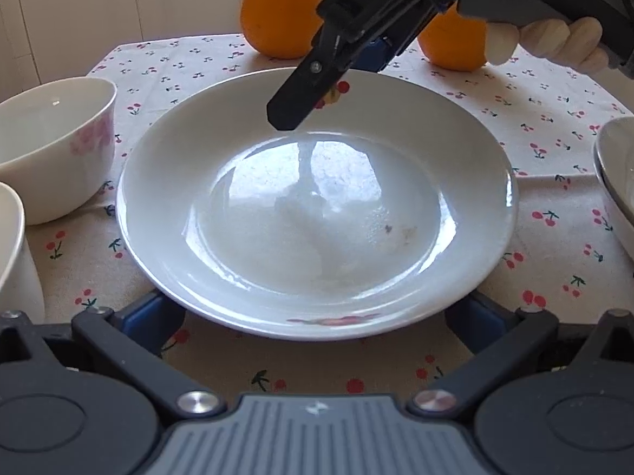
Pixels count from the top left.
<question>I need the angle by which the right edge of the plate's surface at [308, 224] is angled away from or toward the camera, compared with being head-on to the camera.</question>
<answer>0°</answer>
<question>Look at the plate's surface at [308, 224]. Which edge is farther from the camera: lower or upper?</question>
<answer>the upper edge</answer>
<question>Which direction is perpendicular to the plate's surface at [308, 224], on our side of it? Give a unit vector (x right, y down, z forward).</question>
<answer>x=0.02, y=-0.62, z=-0.78</answer>
